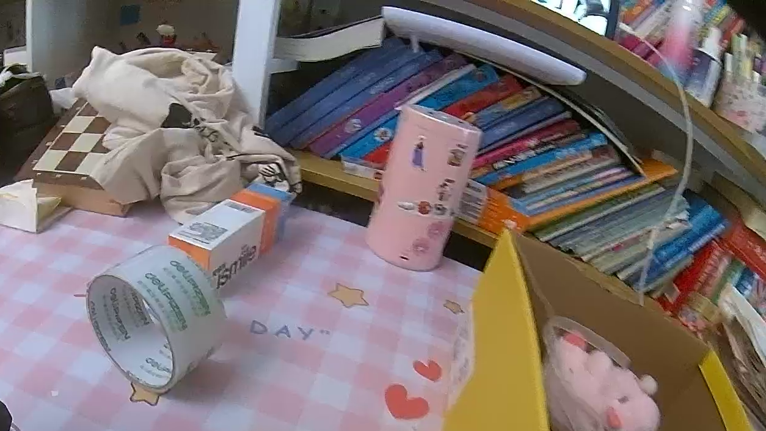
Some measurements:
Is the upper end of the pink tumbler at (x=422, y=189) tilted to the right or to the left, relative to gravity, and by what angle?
0 degrees
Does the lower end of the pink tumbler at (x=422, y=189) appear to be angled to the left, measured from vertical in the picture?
yes
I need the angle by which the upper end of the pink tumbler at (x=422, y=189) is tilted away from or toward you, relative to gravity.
1 degree away from me
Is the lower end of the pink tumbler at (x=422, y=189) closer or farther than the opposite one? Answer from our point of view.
farther
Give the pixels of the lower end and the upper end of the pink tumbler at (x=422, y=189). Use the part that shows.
(x=397, y=265) and (x=446, y=113)
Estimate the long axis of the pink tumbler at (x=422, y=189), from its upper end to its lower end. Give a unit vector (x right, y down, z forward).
x=-0.28, y=0.90, z=0.35
